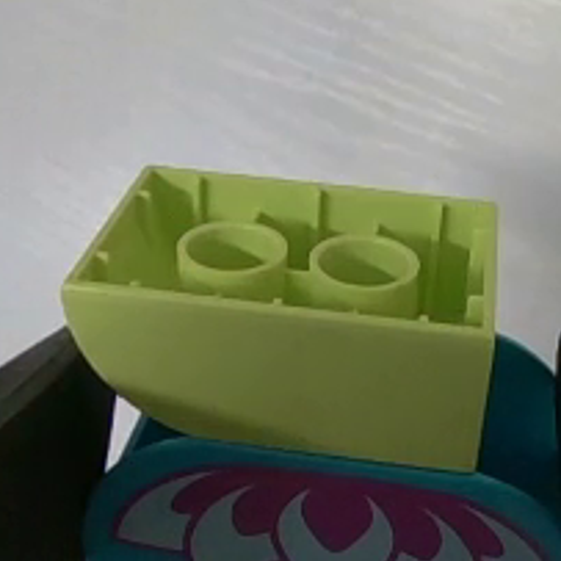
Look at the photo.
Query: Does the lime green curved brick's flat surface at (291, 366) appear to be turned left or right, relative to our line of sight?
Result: Left.
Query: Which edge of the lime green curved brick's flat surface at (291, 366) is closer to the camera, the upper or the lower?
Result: Upper.
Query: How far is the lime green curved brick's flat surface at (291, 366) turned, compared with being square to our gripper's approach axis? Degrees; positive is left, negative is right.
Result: 9
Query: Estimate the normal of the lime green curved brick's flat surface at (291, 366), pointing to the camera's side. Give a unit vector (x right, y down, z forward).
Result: (-0.23, 0.59, -0.77)
